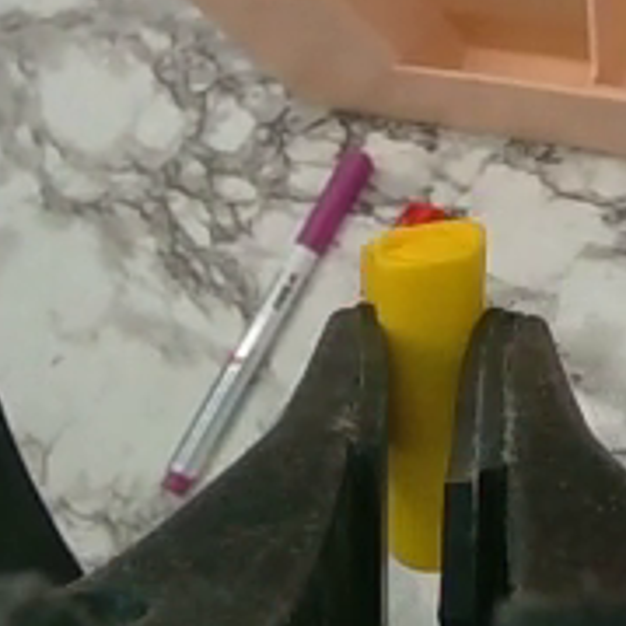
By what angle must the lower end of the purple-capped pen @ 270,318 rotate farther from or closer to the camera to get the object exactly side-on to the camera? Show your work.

Ends: lower 171,492; upper 364,151
Axis, upper to lower (right, down, forward): [-0.48, 0.87, -0.11]
Result: Turn it 5 deg farther from the camera

